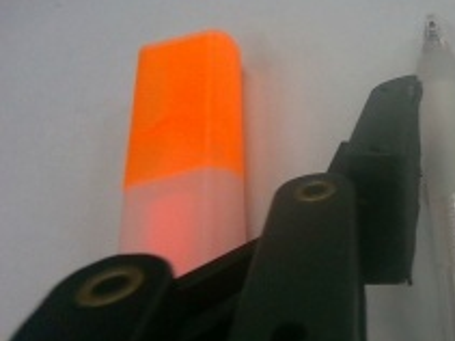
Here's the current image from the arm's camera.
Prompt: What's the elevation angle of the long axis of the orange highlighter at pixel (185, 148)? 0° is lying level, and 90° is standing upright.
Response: 0 degrees

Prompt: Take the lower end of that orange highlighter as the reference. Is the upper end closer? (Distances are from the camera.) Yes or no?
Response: no

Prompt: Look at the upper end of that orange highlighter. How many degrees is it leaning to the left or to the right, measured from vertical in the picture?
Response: 4 degrees to the right

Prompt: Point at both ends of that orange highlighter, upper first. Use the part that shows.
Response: (194, 27) and (177, 273)

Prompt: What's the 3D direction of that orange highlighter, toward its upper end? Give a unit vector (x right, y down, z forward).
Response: (0.00, -0.90, 0.44)

